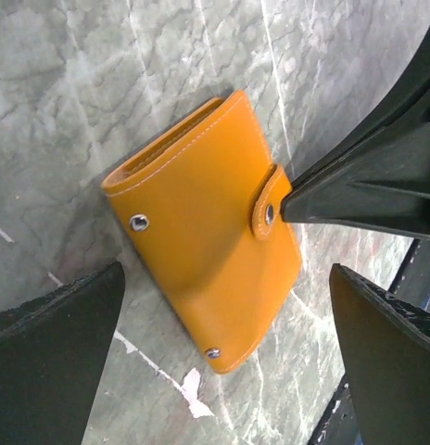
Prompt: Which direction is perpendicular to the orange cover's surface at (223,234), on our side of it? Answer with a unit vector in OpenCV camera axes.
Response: [0.67, 0.14, -0.73]

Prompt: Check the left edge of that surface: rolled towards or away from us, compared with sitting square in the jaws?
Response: Towards

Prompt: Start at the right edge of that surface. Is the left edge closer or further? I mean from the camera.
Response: Closer

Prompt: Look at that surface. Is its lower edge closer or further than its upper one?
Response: Further

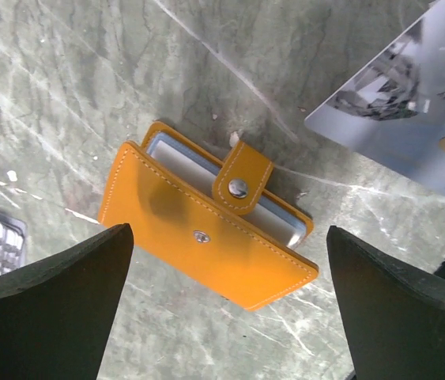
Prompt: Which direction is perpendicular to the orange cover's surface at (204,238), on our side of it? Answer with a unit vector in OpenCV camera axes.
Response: [-0.37, 0.64, -0.67]

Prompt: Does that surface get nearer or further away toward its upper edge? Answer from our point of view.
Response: Nearer

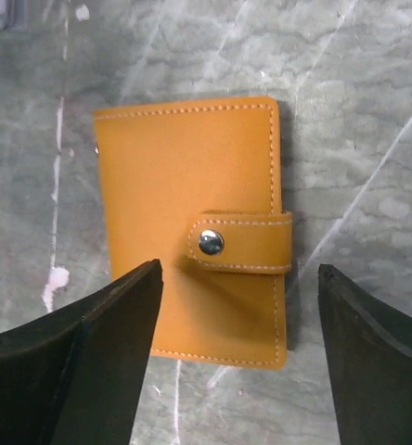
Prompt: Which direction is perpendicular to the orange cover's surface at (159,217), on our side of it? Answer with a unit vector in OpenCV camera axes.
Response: [-0.42, 0.19, -0.89]

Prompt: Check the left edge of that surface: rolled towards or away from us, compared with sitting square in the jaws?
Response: Away

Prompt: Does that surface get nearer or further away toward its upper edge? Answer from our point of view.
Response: Nearer

